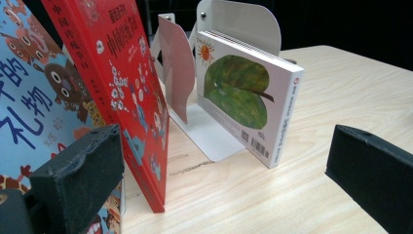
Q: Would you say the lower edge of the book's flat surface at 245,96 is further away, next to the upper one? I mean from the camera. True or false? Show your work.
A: Normal (right, down, forward): (-0.85, 0.31, -0.42)
Result: true
